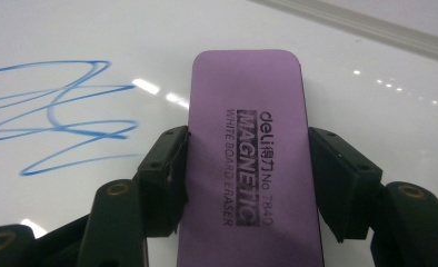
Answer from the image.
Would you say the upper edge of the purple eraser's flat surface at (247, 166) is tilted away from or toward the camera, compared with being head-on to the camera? away
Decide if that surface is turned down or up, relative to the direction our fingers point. up
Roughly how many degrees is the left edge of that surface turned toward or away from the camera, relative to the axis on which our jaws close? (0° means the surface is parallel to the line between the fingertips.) 2° away
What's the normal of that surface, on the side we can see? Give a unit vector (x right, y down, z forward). [-0.05, -0.34, -0.94]
